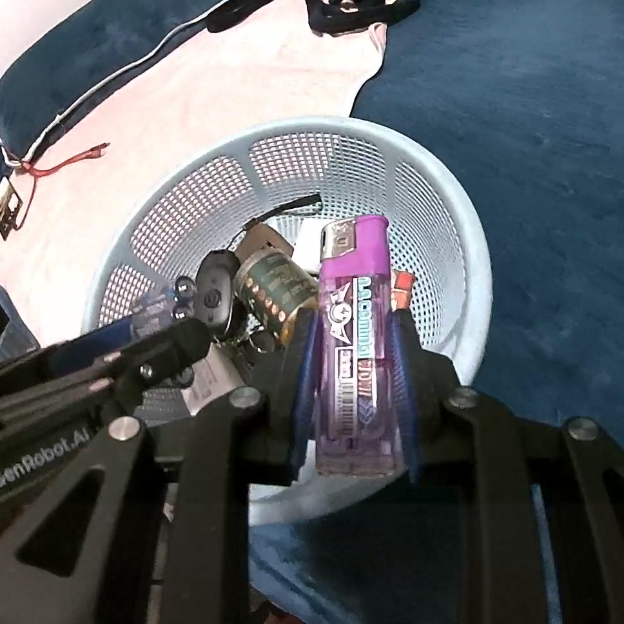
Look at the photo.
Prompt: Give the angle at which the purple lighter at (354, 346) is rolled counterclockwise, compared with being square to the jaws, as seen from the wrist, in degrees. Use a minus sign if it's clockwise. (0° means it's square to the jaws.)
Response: 0

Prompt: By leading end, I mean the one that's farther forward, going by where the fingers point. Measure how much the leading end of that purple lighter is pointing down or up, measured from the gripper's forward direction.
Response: 48 deg up

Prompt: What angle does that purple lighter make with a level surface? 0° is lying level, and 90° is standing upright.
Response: 8 deg

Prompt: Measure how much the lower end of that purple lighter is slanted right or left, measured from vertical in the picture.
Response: 0 deg

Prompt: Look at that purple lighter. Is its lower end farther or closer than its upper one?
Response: closer

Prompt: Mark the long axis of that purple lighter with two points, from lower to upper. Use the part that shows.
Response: (354, 476) and (353, 215)

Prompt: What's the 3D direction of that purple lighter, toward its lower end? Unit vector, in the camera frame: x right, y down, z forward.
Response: x=-0.03, y=0.96, z=-0.27

